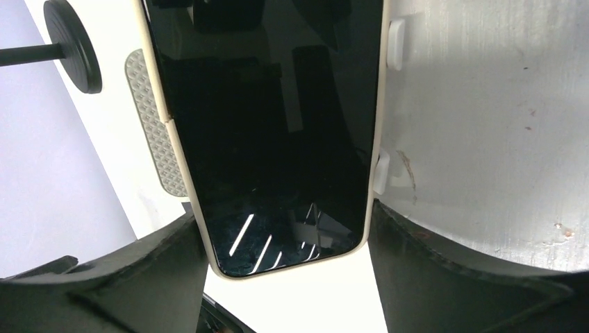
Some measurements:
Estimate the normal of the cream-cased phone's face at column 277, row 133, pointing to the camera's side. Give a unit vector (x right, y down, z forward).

(0.20, 0.44, -0.88)

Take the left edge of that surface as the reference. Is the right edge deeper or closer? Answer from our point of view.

Deeper.

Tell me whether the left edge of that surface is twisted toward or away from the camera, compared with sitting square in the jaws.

Toward.

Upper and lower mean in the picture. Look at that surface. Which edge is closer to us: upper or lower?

Upper.

